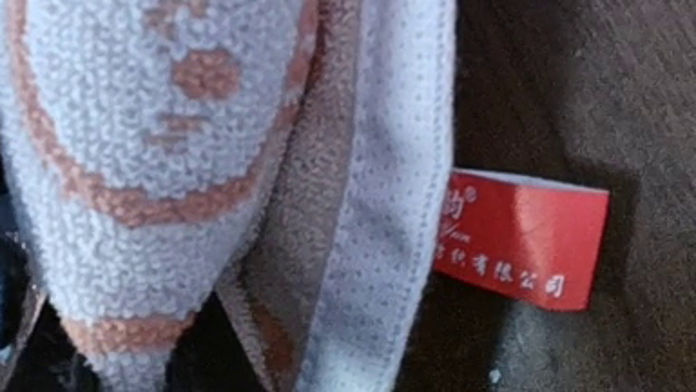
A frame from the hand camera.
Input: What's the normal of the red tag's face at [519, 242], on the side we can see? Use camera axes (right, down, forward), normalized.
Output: x=-0.60, y=0.11, z=-0.79
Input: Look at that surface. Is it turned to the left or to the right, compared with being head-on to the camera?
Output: To the left
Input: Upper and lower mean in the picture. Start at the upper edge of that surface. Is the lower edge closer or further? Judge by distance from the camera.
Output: Further
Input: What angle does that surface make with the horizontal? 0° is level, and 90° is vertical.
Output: 1 degree
